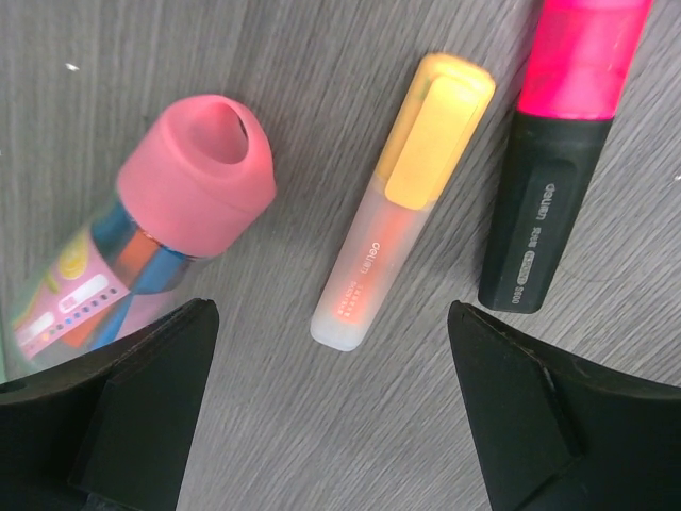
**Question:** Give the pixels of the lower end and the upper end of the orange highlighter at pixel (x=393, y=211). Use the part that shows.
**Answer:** (x=330, y=348) and (x=463, y=59)

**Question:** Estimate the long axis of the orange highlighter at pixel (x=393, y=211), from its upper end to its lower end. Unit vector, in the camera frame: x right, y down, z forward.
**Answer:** [-0.32, 0.77, 0.55]

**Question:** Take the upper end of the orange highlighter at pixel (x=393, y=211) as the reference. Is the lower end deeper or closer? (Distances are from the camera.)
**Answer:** deeper

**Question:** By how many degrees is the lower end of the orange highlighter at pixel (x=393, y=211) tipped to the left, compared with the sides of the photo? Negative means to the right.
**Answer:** 25

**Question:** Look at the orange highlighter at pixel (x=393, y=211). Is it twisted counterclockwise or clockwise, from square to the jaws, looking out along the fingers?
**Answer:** clockwise

